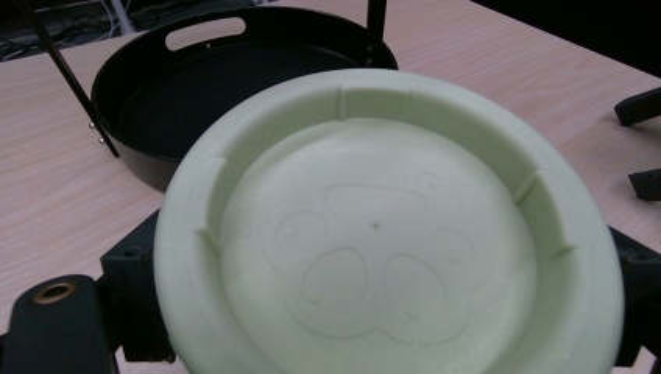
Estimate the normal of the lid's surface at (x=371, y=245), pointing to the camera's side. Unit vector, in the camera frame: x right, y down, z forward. x=0.02, y=-0.54, z=-0.84
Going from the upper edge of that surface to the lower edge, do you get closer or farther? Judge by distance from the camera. closer
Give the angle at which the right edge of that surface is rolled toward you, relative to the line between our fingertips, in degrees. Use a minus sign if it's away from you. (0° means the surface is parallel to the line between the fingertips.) -1
